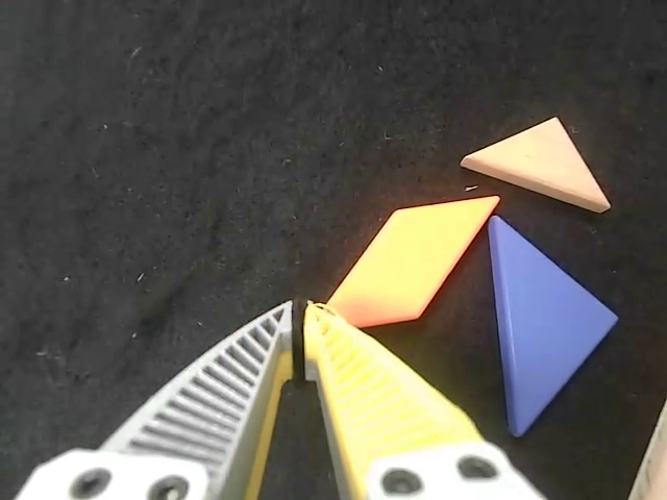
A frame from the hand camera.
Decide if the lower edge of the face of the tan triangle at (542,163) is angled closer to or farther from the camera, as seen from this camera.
closer
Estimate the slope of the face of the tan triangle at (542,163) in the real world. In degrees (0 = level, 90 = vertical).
3°
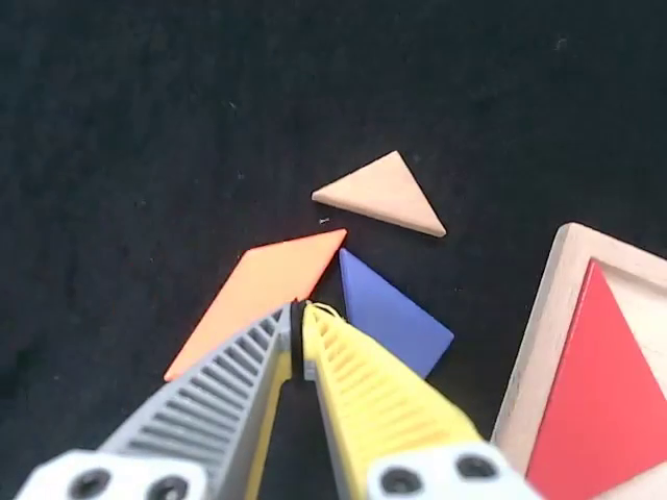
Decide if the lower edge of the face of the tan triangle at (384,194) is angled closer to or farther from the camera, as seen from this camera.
closer
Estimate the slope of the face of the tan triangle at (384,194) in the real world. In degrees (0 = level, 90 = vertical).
3°
